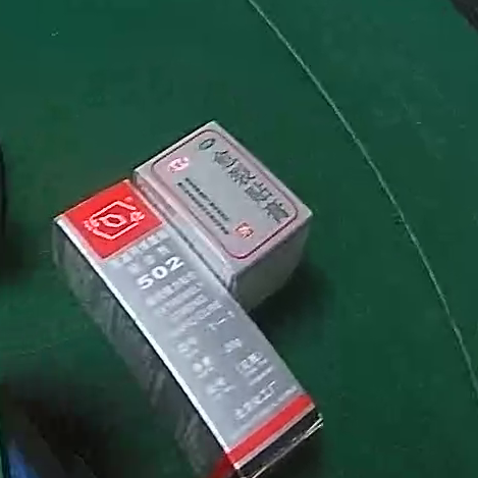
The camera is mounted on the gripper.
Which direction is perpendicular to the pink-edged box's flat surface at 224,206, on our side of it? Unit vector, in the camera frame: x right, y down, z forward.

(0.09, -0.50, -0.86)

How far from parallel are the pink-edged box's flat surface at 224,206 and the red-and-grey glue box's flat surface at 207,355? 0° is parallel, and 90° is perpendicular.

6 deg

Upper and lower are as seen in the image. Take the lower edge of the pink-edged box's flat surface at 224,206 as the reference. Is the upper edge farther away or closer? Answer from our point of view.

farther away

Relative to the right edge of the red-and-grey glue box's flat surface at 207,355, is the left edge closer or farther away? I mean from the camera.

closer

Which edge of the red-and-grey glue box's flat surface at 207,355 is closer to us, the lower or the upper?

lower

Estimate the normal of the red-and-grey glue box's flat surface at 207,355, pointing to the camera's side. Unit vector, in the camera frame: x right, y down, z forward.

(0.16, -0.57, -0.81)

